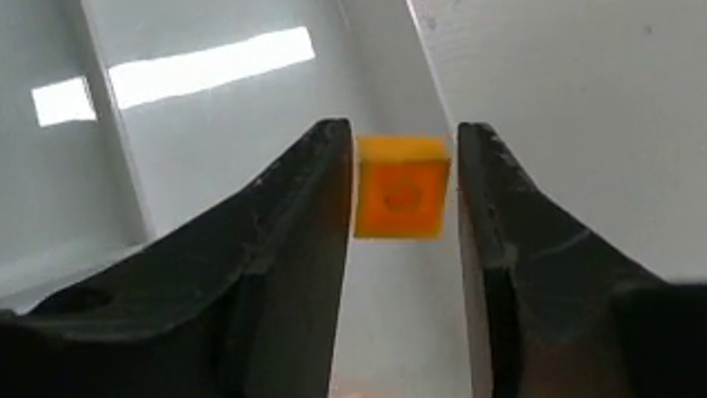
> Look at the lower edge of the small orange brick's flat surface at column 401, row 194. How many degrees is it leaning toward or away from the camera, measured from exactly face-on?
away from the camera by 39°
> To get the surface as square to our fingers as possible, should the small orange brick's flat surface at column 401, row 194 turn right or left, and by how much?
turn it left by 1°
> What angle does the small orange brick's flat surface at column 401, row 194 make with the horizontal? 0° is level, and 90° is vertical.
48°
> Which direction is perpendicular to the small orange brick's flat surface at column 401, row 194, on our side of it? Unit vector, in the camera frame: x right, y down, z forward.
x=-0.07, y=0.64, z=-0.77
